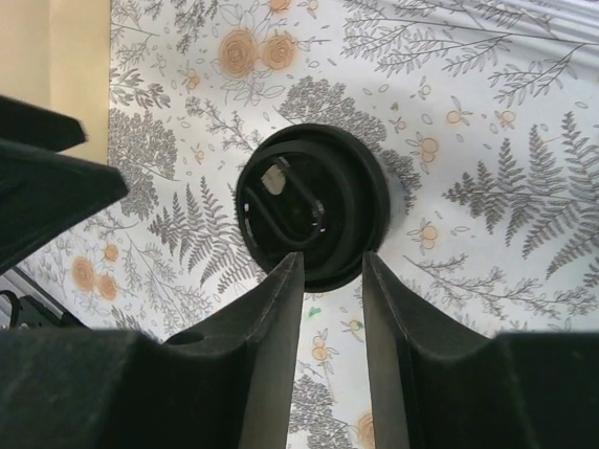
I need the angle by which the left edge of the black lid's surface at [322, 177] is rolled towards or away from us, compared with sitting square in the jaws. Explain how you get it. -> Normal (right, down, forward): [-0.51, 0.14, -0.85]
Line between the fingertips: [1.00, 0.00, -0.09]
Result: 26 degrees away from us
